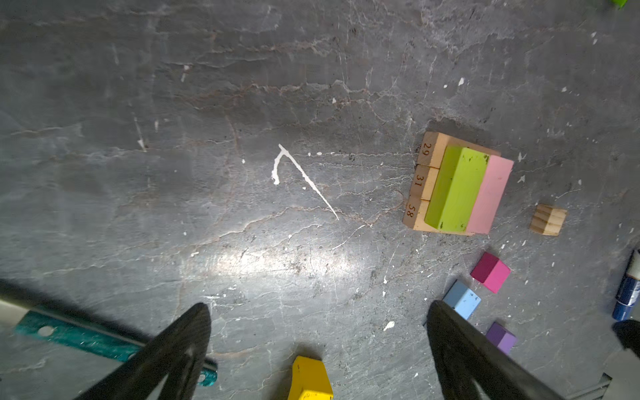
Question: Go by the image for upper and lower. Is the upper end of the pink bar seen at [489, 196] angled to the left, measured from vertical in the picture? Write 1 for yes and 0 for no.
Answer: 0

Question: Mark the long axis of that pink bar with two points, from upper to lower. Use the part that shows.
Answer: [502, 156] and [477, 235]

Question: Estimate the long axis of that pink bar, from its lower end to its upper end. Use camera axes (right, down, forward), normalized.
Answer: [0.19, -0.95, -0.24]

